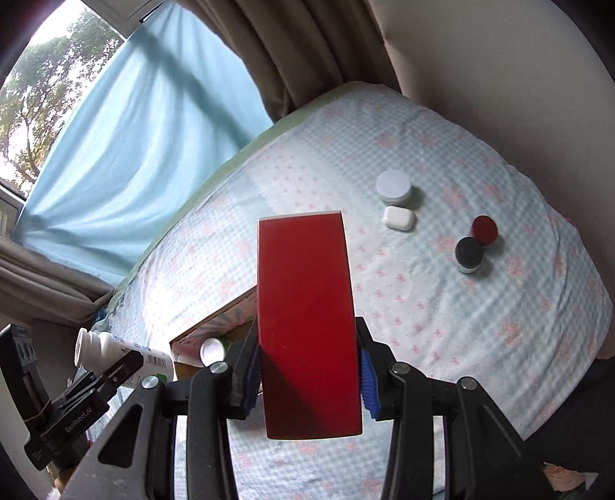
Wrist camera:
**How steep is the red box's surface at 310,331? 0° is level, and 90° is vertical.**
21 degrees.

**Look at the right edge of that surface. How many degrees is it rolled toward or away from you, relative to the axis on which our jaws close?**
3 degrees toward.

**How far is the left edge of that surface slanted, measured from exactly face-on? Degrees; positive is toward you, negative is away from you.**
-2

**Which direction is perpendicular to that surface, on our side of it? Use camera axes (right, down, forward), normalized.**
(-0.05, -0.31, -0.95)

